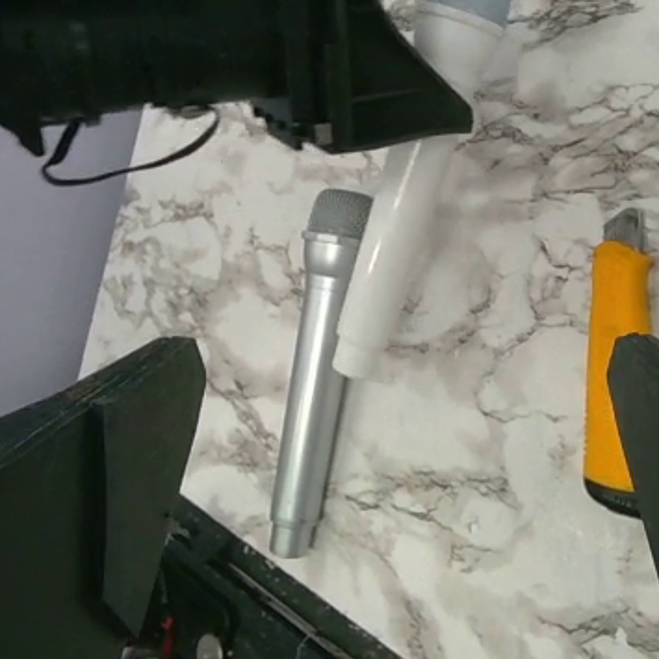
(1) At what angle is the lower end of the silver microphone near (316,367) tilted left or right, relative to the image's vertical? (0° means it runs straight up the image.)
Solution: left by 7 deg
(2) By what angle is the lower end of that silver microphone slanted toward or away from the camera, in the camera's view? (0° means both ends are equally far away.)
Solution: away from the camera by 13 deg
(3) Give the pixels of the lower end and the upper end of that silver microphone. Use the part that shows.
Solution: (292,558) and (339,189)
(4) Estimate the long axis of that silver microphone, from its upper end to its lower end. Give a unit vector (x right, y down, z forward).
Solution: x=-0.12, y=0.98, z=0.16
